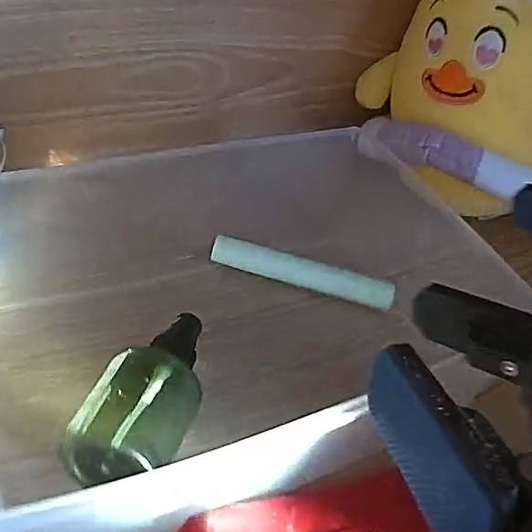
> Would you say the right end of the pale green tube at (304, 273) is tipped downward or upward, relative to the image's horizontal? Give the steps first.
Ends: right (398, 300); left (211, 246)
Result: Downward
